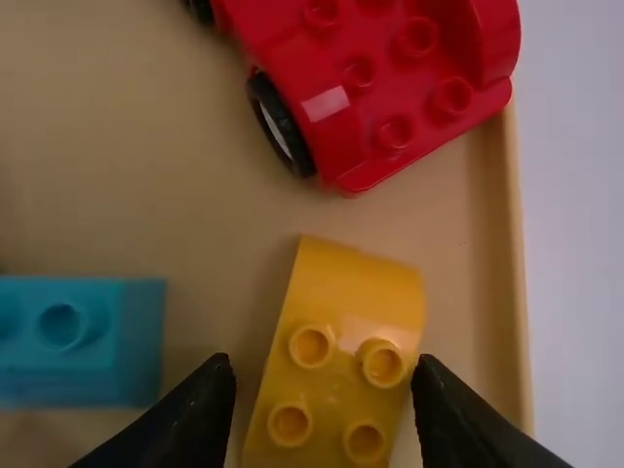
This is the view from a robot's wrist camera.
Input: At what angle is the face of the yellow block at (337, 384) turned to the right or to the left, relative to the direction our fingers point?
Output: right by 5 deg
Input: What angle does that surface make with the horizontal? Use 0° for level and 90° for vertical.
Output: 2 deg
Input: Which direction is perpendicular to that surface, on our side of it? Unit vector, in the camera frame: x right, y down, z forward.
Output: [0.04, -0.11, -0.99]
